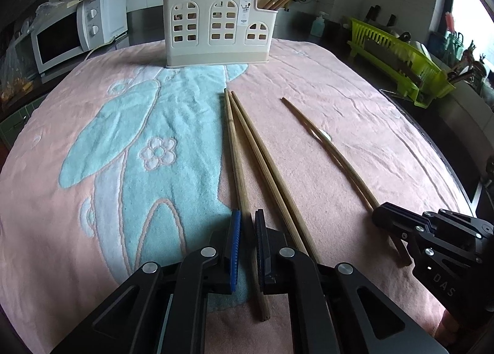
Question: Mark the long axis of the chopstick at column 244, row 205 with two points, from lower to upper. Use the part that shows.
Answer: column 265, row 320 and column 225, row 88

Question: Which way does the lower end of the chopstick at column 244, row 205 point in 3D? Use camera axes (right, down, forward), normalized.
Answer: (0.16, 0.83, -0.54)

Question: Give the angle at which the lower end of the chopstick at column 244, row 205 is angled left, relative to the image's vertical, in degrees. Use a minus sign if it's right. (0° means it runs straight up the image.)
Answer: -10

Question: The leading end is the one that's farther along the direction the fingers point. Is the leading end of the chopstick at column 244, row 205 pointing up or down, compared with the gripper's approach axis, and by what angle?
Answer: up by 39°

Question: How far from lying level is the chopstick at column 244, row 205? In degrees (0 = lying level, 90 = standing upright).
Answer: 2°

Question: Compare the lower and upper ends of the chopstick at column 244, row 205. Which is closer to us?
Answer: lower

